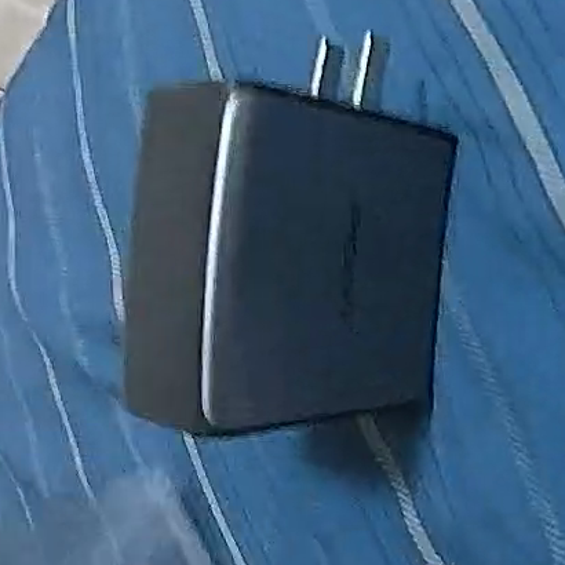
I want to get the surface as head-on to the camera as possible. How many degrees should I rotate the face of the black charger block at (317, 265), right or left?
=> turn it 43 degrees left
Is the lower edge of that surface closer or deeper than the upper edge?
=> deeper
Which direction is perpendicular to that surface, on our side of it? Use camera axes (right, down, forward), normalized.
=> [0.64, 0.13, -0.76]
